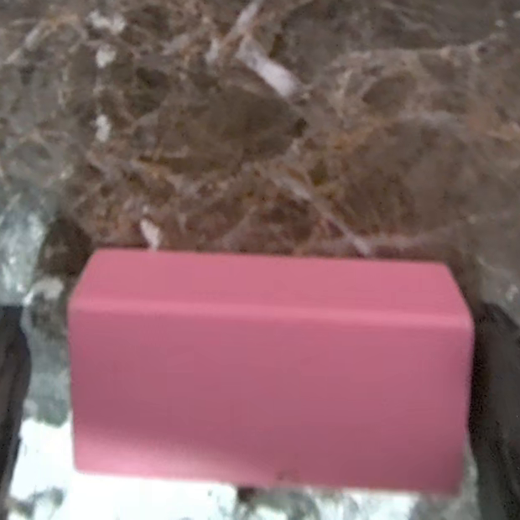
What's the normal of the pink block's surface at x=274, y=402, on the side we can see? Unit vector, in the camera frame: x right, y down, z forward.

[-0.01, 0.46, -0.89]

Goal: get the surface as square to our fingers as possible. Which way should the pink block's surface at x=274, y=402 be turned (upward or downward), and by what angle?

turn it downward by 21 degrees

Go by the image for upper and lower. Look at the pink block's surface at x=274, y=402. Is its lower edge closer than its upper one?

no

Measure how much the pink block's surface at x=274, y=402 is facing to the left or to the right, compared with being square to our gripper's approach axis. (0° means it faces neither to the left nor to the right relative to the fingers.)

to the left by 2 degrees

